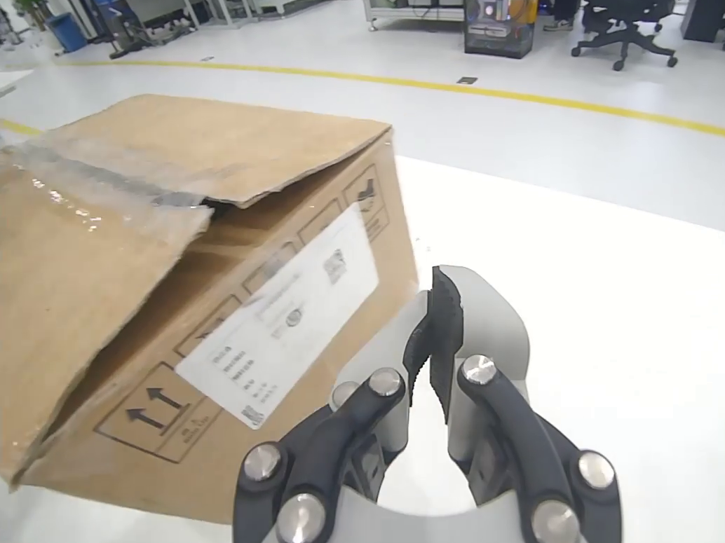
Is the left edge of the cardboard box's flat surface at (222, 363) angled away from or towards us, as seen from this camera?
Towards.
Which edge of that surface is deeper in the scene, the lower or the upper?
Lower.
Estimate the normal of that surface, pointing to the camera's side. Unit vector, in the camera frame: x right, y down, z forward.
(0.77, 0.29, -0.57)
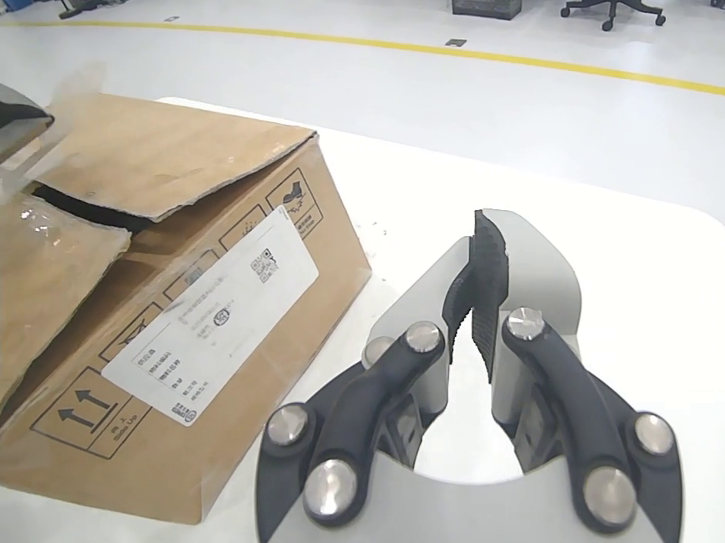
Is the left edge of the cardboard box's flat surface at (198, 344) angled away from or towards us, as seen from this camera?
Towards.
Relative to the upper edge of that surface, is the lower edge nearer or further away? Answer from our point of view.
Further away.
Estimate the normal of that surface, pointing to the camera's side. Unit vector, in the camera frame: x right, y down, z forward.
(0.79, 0.29, -0.54)
